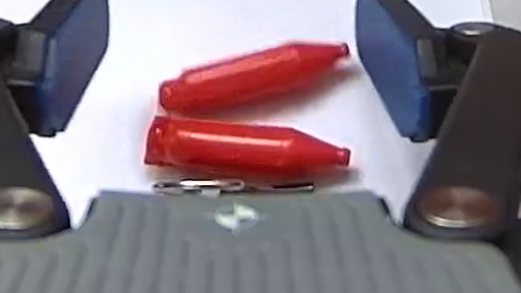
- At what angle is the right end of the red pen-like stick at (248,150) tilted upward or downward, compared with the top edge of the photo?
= 6° down
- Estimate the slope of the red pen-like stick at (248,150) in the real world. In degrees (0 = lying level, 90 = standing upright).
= 3°
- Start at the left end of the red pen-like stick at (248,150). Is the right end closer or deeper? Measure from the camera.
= closer
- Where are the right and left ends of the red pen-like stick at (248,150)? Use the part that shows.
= (350,158) and (146,138)
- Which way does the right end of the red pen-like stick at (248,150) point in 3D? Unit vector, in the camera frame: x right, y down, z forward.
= (0.98, 0.10, -0.19)
